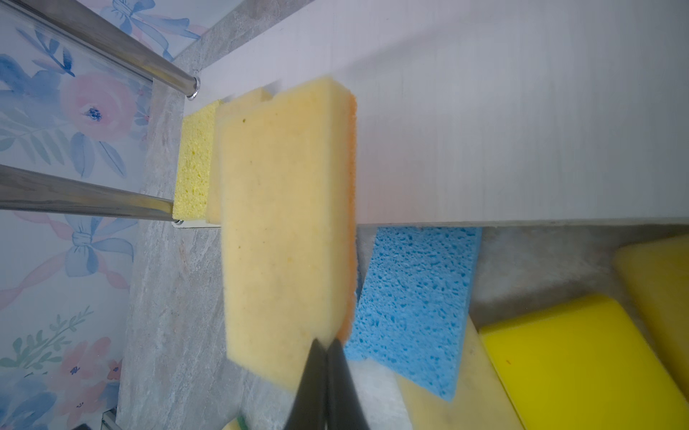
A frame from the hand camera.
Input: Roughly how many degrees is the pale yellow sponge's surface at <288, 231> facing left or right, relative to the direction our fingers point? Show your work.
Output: Normal (right, down, forward): [-0.48, 0.00, -0.88]
Fingers: [-0.08, -0.45, 0.89]
Result: Left by 37 degrees.
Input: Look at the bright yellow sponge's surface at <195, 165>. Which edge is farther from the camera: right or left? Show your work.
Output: Normal (right, down, forward): [-0.48, -0.13, -0.87]
Result: The left edge.
